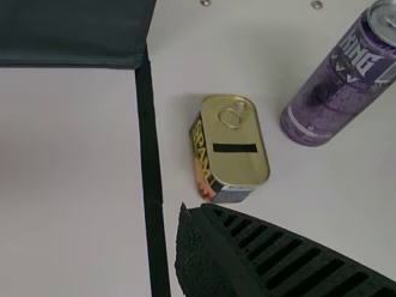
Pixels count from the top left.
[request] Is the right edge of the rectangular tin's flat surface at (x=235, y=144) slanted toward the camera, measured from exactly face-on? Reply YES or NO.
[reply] NO
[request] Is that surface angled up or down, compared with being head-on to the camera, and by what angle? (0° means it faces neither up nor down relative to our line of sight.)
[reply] up by 32°
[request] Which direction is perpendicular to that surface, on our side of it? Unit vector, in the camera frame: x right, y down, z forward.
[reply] x=0.28, y=-0.50, z=-0.82
